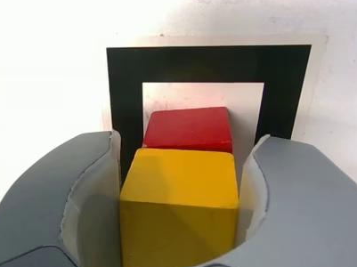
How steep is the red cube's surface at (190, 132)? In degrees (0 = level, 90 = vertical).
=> 89°
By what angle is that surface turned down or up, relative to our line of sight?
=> 64° up
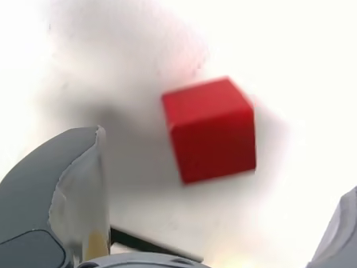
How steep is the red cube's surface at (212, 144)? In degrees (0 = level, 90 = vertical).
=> 4°
